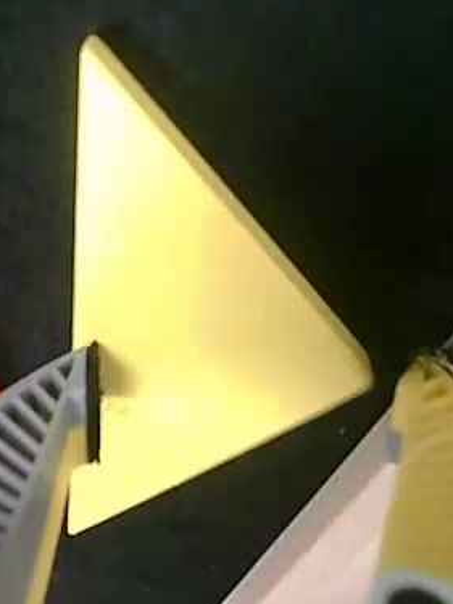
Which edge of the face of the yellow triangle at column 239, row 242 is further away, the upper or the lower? Lower.
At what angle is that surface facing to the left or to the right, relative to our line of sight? 5° right.
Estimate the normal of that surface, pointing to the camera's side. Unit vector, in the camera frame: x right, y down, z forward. [0.06, 0.54, -0.84]
